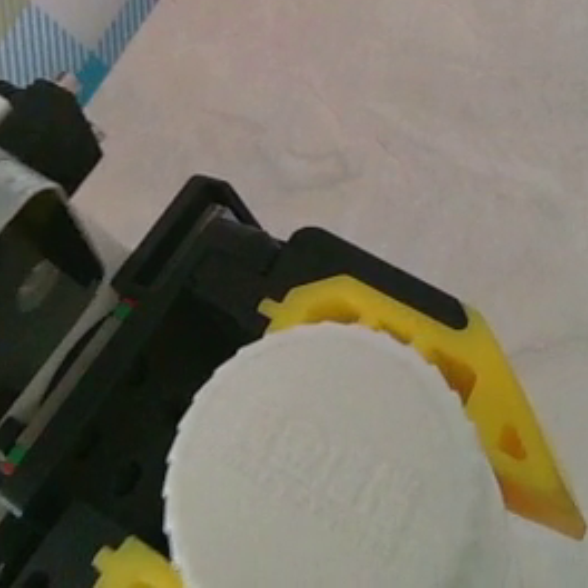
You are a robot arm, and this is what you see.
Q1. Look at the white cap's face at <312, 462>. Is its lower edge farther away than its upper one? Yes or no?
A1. No

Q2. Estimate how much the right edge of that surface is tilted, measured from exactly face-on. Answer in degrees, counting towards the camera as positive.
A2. 11

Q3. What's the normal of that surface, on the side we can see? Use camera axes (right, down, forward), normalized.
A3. x=-0.20, y=-0.41, z=-0.89

